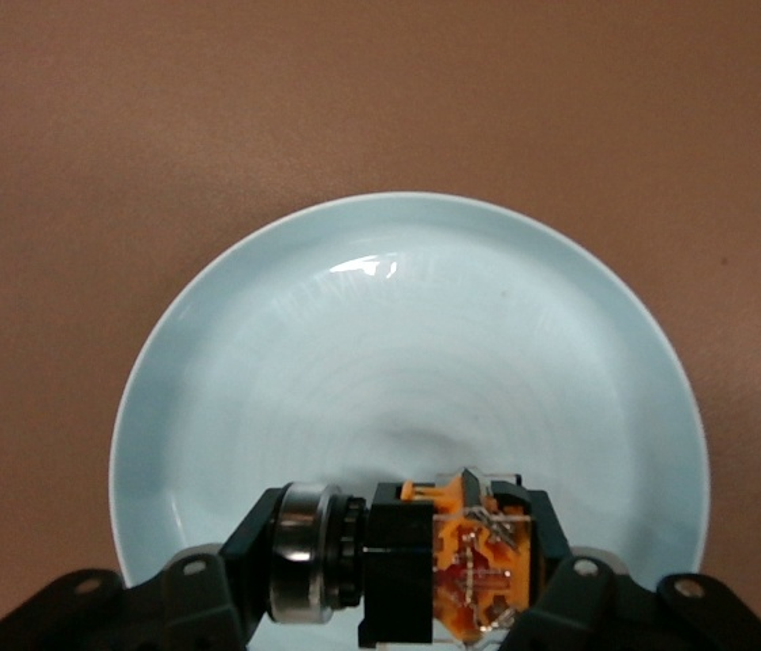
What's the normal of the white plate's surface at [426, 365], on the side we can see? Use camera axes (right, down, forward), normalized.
(-0.13, 0.06, -0.99)
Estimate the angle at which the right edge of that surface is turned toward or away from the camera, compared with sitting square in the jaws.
Toward by 1 degree
